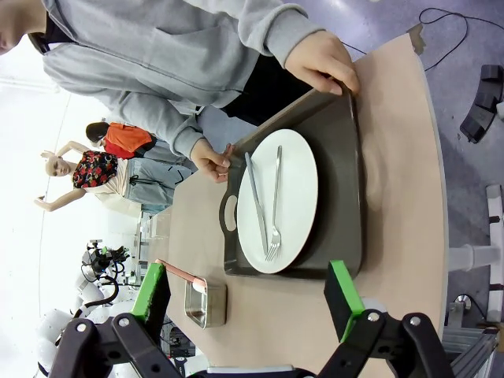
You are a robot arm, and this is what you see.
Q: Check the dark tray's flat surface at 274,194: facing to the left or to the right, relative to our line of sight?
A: Left
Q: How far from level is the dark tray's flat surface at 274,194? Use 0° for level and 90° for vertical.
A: 6°
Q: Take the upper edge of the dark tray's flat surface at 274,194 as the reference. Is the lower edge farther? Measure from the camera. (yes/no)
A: No
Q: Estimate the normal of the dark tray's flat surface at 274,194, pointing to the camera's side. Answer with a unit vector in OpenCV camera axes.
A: [-0.82, -0.19, -0.55]
